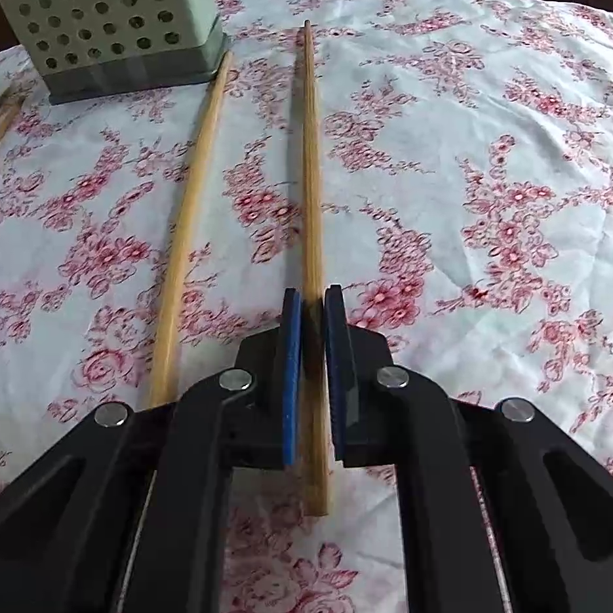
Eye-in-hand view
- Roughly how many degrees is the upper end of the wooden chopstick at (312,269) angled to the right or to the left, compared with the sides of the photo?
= To the left by 1 deg.
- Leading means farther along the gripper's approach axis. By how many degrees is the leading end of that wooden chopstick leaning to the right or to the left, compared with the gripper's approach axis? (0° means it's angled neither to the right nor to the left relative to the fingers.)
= To the left by 1 deg.
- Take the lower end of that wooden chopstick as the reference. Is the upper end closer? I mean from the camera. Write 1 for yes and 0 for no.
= 0
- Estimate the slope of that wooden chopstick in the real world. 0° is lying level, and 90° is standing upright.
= 0 deg.
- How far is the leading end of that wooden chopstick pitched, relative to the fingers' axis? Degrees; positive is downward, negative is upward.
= -35
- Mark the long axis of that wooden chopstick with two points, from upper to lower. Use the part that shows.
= (309,20) and (316,515)
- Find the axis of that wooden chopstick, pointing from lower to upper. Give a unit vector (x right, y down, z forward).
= x=0.00, y=-0.91, z=0.42
